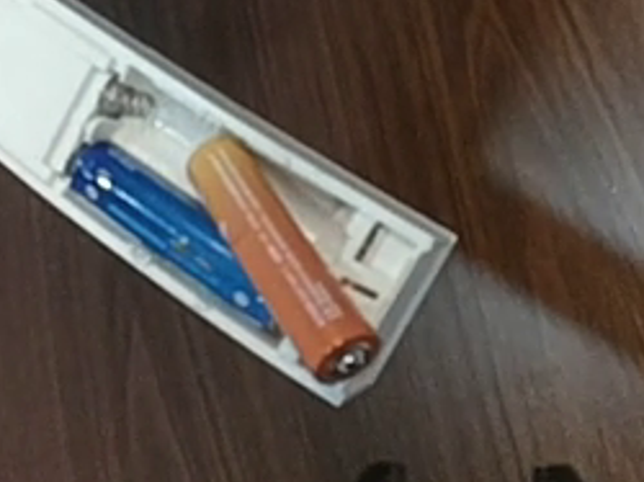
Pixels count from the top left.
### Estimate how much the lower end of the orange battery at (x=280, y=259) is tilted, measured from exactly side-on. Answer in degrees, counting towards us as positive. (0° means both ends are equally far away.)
31

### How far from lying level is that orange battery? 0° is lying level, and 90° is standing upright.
6 degrees

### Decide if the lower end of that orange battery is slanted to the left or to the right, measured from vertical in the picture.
right

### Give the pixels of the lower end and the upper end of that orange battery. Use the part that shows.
(x=354, y=374) and (x=210, y=141)

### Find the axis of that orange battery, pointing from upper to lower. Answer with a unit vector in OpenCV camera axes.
(0.48, 0.72, -0.50)

